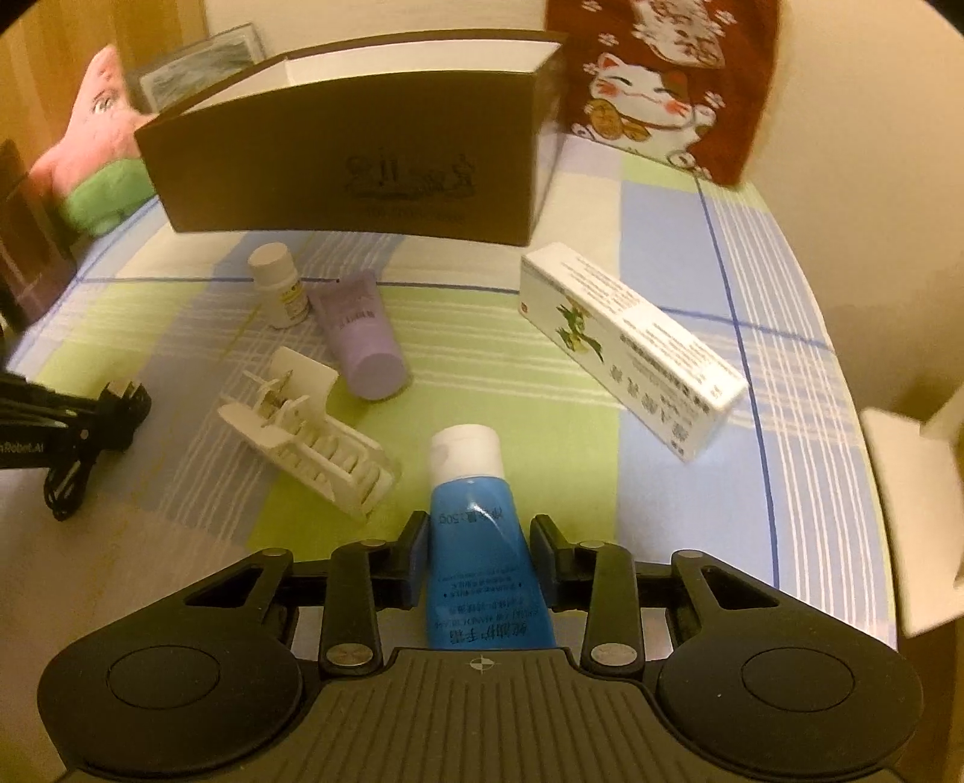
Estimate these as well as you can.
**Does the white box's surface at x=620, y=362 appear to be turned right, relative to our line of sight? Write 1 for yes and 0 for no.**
0

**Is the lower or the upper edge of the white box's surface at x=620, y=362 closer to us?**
Upper.

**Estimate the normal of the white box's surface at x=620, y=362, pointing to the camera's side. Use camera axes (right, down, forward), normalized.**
[-0.82, 0.42, -0.39]

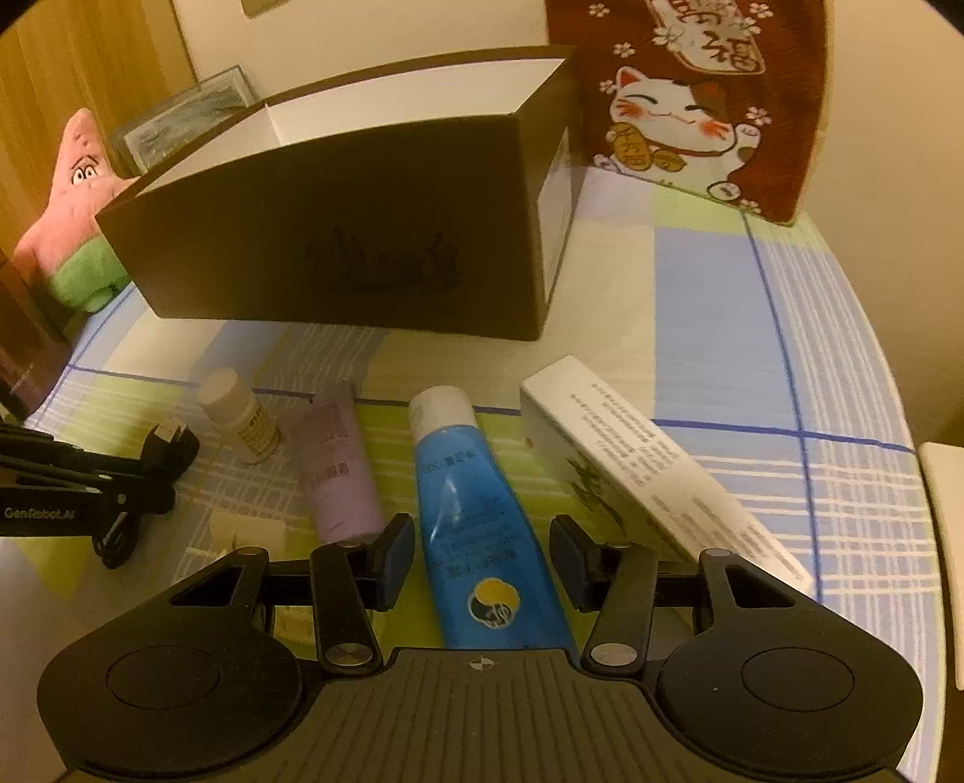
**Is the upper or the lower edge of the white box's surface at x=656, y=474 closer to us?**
Lower.

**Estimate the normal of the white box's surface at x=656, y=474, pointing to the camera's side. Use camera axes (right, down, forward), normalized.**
[-0.18, -0.65, -0.74]

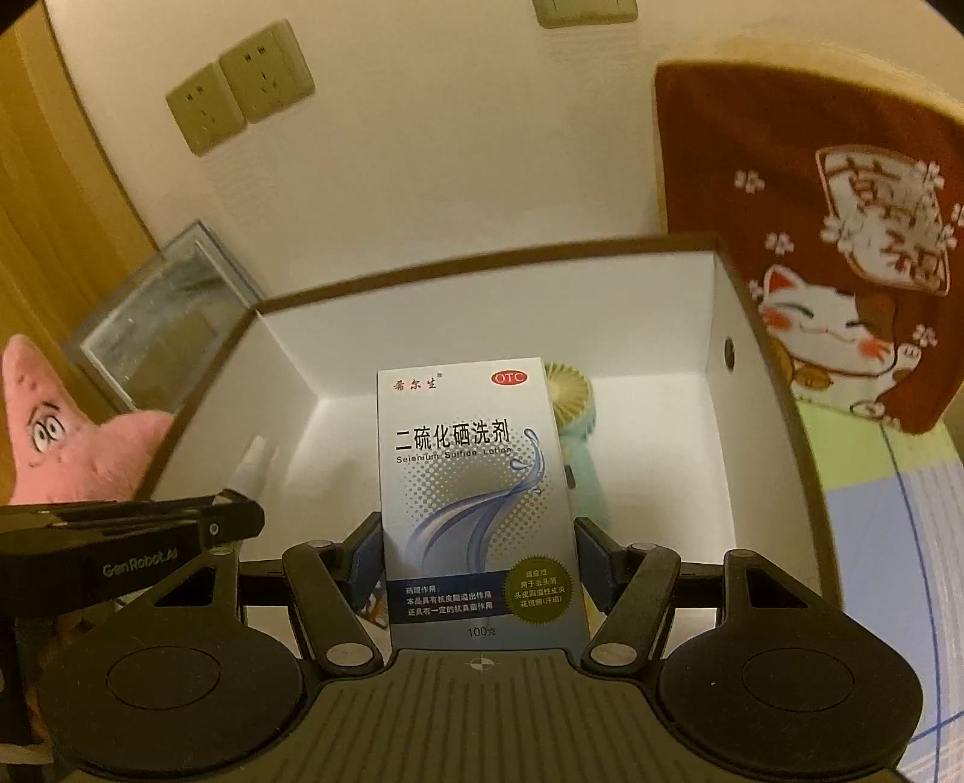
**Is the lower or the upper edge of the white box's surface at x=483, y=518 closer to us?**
Lower.

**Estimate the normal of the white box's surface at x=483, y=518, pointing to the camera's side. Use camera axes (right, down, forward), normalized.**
[-0.02, -0.52, -0.86]

